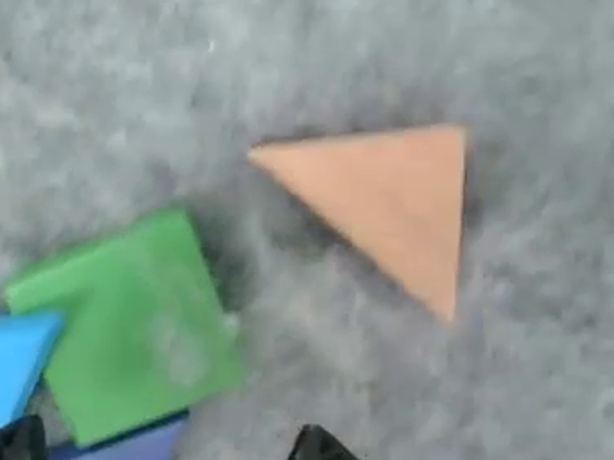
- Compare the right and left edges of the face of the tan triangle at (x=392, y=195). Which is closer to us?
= Left
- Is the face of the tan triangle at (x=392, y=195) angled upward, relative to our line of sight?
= No
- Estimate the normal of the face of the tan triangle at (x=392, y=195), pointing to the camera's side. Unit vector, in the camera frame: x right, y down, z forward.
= x=0.23, y=0.28, z=-0.93
